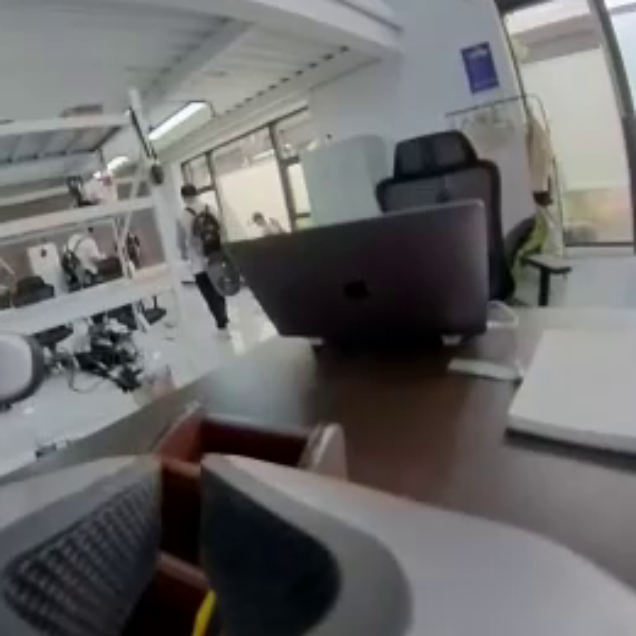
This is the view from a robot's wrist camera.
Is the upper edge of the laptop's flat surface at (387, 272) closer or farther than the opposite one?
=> Closer.
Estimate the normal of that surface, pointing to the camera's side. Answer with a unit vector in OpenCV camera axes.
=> (-0.19, 0.83, -0.53)
